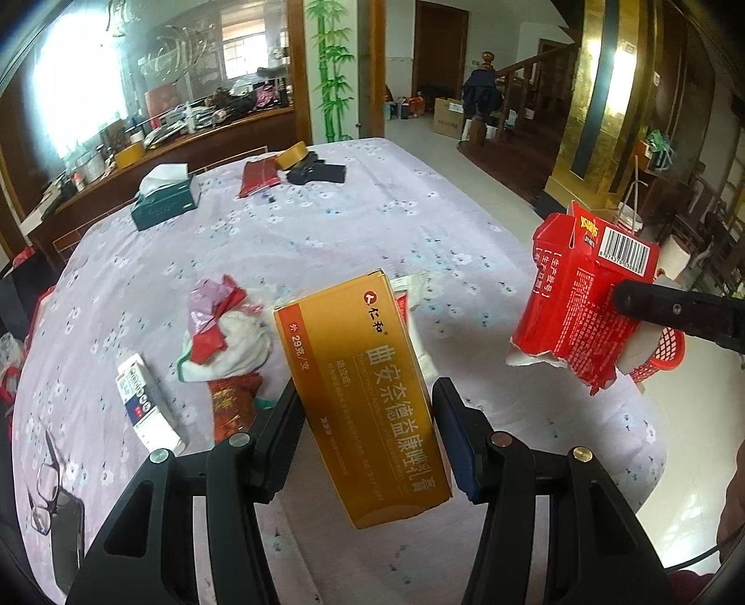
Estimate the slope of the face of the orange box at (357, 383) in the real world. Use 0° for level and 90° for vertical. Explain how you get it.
Normal (right, down, forward): (-0.07, -0.08, -0.99)
Up: (0.00, -0.65, -0.76)
Result: 36 degrees.
